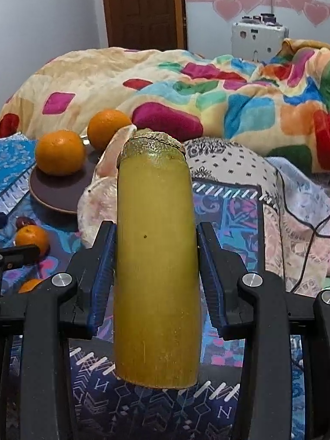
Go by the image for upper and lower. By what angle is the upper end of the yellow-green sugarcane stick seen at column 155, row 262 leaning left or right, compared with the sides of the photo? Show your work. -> Ends: upper column 153, row 132; lower column 158, row 388
Result: Left by 1°.
